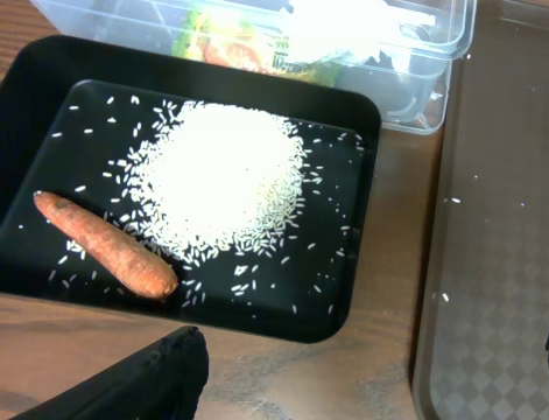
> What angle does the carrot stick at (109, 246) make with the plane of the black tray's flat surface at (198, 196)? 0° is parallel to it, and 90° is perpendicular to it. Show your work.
Ends: right (171, 292); left (37, 194)
Axis, left to right (right, down, forward): (0.77, 0.50, -0.40)
Other normal: (-0.14, -0.32, -0.94)
Result: 6 degrees
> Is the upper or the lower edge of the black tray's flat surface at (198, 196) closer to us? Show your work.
Normal (right, down, forward): (-0.14, -0.32, -0.94)
Result: the lower edge
